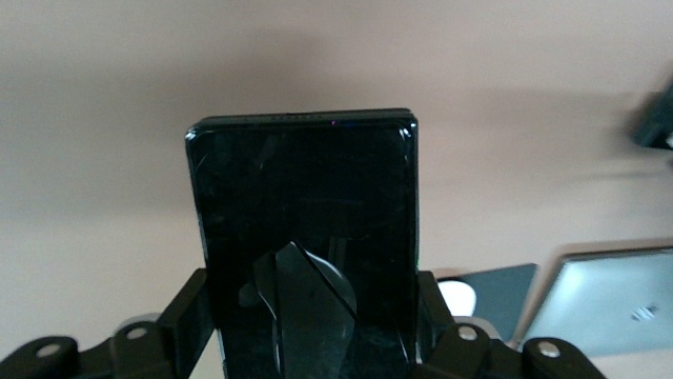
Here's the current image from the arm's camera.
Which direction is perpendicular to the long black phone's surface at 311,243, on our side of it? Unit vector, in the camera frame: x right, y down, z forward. (-0.07, 0.37, -0.93)
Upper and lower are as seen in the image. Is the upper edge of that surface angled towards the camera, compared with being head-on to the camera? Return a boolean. true
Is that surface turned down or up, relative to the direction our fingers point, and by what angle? down by 9°
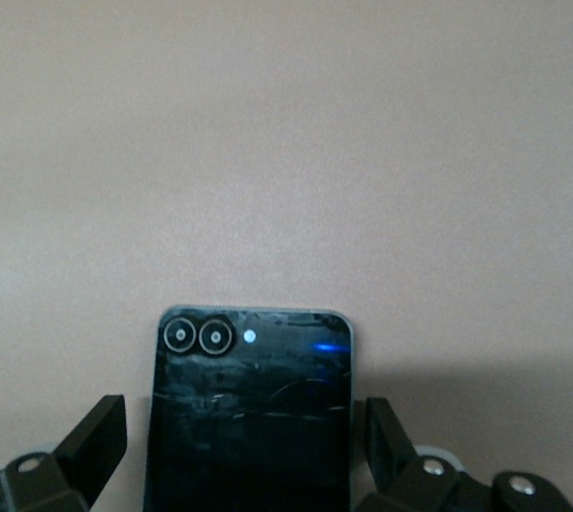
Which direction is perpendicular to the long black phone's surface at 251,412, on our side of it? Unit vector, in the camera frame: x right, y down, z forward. (-0.10, -0.16, -0.98)
